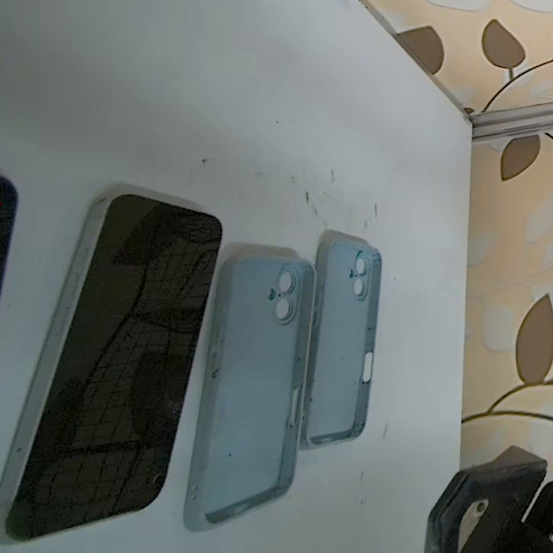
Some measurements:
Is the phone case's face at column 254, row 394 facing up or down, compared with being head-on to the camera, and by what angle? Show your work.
Normal (right, down, forward): (0.81, -0.09, -0.58)
Result: Up by 4°
